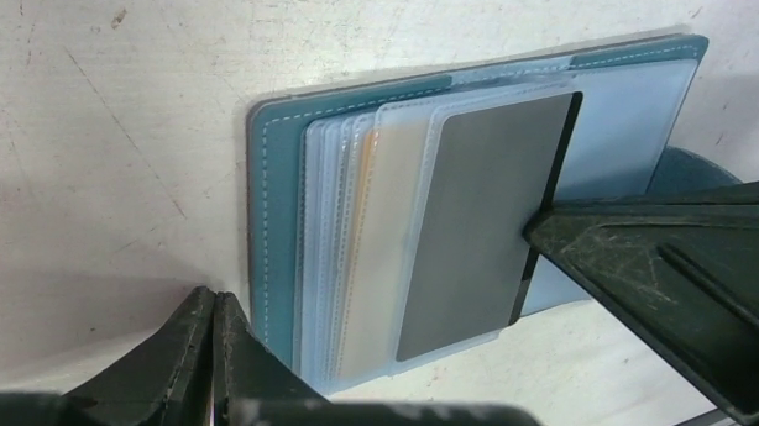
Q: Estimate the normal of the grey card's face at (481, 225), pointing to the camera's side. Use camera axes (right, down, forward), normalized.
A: (0.54, 0.43, -0.73)
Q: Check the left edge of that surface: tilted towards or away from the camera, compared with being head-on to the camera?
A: Towards
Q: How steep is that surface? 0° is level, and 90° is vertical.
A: 4°
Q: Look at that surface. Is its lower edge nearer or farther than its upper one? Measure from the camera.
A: Farther
